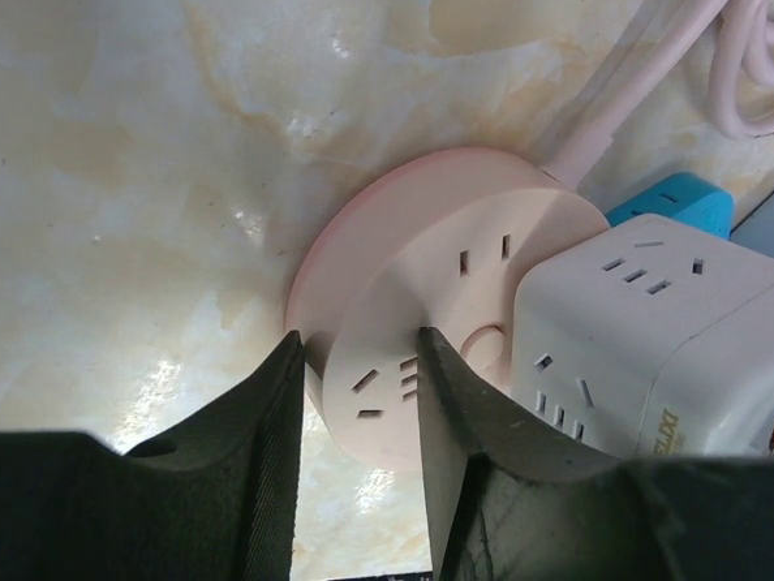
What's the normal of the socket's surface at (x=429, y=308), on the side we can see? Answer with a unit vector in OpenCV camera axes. x=0.43, y=0.53, z=-0.73
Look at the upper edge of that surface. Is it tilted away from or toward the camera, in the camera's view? toward
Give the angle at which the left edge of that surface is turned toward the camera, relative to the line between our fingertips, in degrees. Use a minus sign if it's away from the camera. 23
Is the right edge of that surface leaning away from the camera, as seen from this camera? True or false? true
